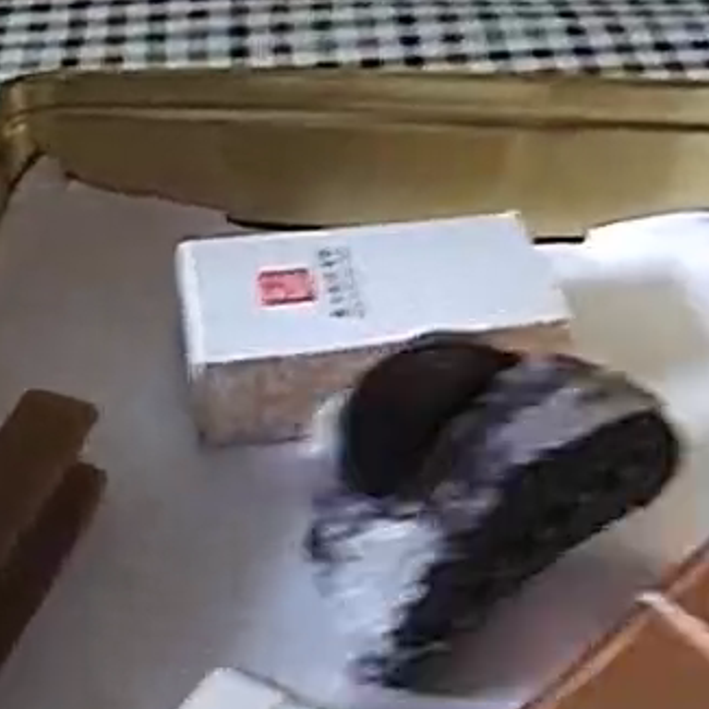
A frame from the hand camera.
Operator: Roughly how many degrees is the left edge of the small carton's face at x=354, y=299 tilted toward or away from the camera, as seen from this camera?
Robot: 2 deg toward
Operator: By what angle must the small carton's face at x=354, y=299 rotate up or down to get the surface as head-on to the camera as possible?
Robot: Turn it 50 deg down
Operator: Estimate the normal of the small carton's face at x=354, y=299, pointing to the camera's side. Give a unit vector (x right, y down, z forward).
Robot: [0.02, -0.74, -0.67]
